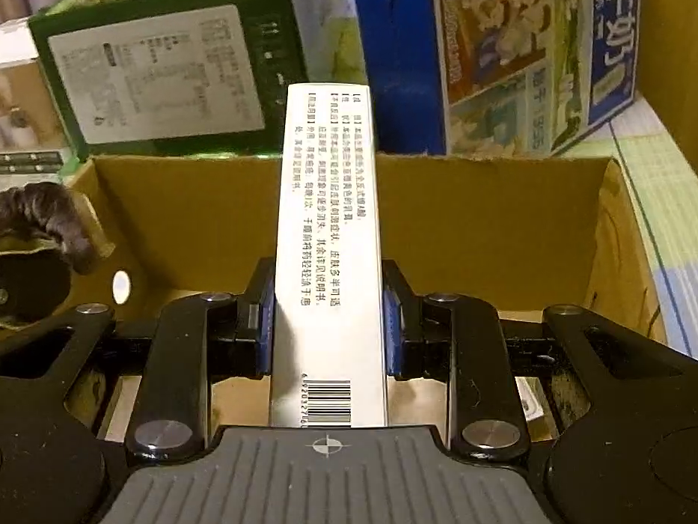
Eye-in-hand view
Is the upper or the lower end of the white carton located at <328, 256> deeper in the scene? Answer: the upper end
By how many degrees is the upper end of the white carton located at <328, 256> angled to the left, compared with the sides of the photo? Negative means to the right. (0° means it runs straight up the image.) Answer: 2
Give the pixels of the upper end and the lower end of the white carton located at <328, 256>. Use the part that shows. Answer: <323, 83> and <333, 427>
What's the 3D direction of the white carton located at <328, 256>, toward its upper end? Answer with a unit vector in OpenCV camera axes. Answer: x=-0.05, y=-0.87, z=0.49
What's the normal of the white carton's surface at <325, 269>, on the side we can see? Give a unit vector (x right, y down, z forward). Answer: x=0.03, y=-0.49, z=-0.87
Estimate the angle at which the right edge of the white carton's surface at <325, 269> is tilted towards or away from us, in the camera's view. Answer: 0 deg
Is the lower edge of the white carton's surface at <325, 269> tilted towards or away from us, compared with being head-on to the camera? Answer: towards us
